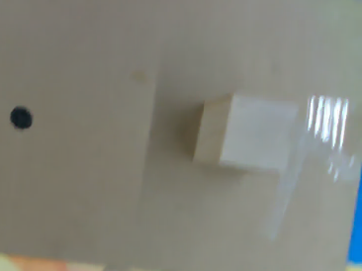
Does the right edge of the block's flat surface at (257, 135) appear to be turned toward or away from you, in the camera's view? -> away
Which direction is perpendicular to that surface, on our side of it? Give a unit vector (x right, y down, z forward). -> (0.35, -0.07, -0.93)
